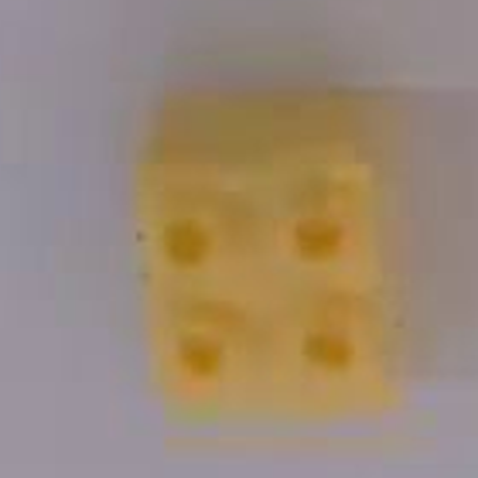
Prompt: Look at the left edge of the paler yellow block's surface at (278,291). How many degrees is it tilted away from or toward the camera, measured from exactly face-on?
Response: away by 6 degrees

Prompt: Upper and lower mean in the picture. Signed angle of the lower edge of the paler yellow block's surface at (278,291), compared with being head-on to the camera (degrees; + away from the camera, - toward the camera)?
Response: 31

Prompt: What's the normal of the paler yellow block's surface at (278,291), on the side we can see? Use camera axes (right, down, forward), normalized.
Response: x=-0.12, y=0.48, z=-0.87

